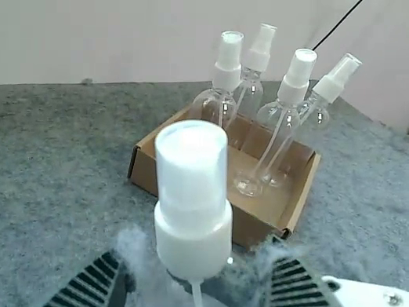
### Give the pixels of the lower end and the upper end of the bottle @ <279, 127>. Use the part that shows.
<253, 198> and <307, 48>

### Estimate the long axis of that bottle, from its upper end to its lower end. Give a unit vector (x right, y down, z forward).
[-0.09, 0.69, 0.72]

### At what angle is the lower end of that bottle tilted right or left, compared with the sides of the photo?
left by 20 deg

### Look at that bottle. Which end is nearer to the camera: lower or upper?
upper

